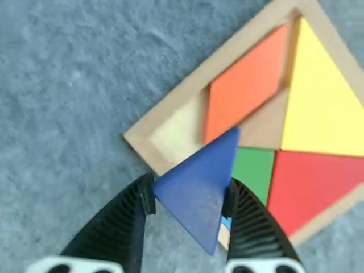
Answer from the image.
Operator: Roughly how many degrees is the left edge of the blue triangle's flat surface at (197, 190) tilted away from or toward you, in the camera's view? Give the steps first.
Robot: Normal (right, down, forward): (0.01, 0.21, -0.98)
Result: 4° toward
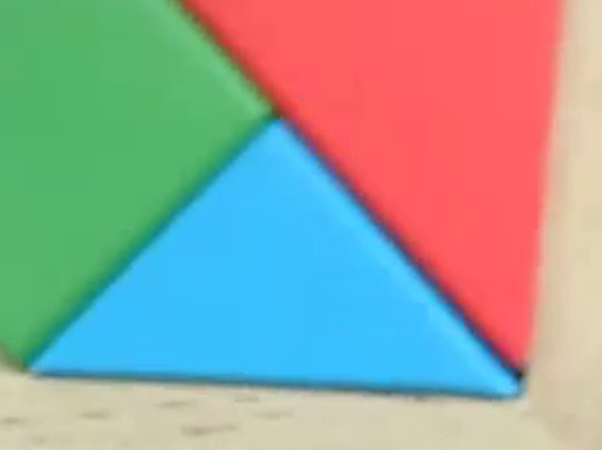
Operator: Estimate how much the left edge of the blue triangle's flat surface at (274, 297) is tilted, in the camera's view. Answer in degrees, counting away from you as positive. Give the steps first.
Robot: Normal (right, down, forward): (-0.13, 0.14, -0.98)
Result: 9
